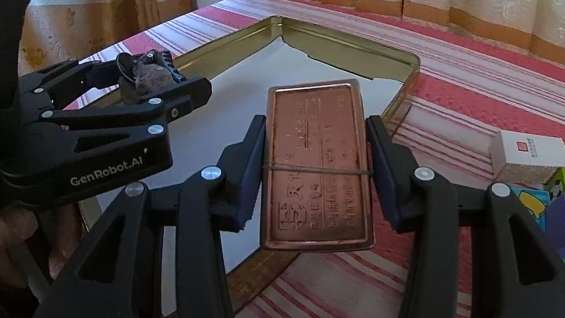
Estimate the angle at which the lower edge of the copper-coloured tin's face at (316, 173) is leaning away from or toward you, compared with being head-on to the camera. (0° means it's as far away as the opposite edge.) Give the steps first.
Normal (right, down, forward): [-0.21, -0.34, -0.92]
Result: 17 degrees toward.

